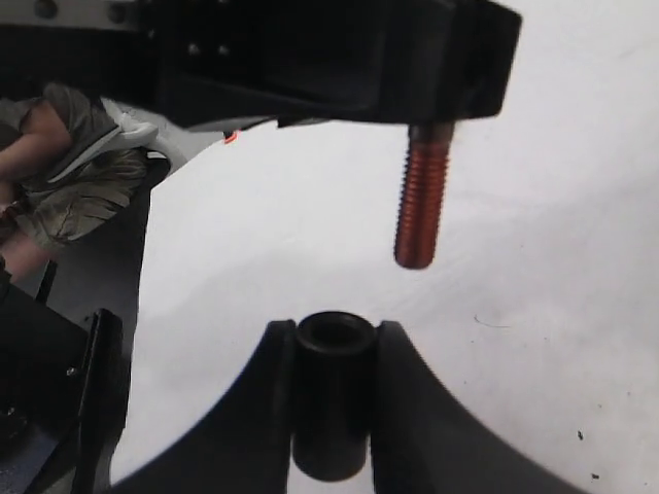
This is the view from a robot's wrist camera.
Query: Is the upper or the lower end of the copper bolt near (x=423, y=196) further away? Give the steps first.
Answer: Ends: lower (x=413, y=269); upper (x=433, y=120)
Axis, upper to lower (right, down, forward): [-0.05, 0.90, 0.43]
Result: Lower
